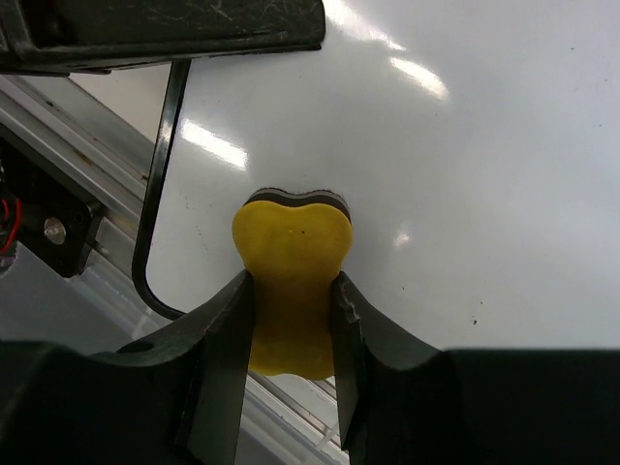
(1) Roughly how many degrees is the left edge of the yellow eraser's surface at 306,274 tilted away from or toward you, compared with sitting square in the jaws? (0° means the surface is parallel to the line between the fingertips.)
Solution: 3 deg away
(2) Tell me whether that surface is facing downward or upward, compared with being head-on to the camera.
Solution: down
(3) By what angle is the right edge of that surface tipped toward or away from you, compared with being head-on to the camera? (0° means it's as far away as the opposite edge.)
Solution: 5 deg toward
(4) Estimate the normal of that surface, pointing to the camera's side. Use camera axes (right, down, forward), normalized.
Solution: [-0.06, 0.40, -0.91]
